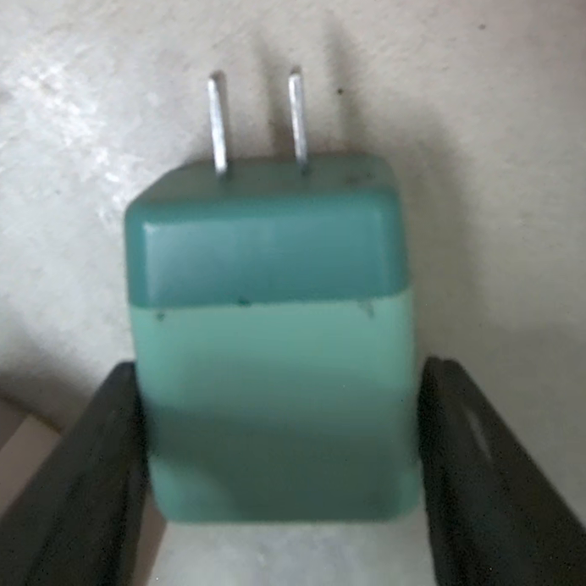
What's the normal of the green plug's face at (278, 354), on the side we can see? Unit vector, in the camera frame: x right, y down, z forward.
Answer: [-0.07, 0.41, -0.91]
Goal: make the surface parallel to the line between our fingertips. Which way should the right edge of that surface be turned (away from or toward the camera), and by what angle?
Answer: Turn it 4 degrees away from the camera.
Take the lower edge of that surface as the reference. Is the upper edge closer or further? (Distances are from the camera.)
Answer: Closer.
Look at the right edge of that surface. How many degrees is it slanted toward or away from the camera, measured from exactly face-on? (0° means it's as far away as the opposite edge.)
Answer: 6 degrees toward.
